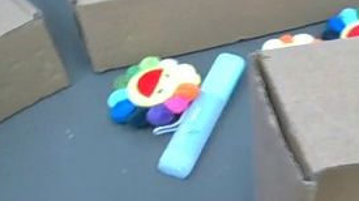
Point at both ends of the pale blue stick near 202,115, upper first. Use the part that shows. 235,53 and 170,176
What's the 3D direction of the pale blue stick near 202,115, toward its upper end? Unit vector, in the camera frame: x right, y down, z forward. x=0.41, y=-0.72, z=0.56
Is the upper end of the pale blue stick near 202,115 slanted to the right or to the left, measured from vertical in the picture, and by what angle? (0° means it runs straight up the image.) right by 28°
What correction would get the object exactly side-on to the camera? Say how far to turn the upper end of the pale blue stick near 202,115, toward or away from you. turn it toward me by 34°
